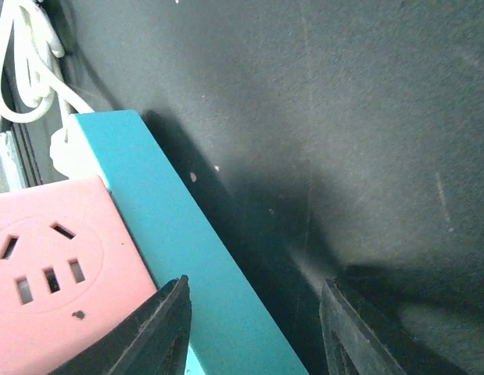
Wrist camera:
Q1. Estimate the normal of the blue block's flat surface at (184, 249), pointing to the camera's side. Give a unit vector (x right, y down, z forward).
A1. x=0.32, y=-0.67, z=-0.67

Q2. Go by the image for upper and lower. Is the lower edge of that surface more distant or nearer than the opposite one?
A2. nearer

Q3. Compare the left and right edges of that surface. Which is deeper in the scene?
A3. right

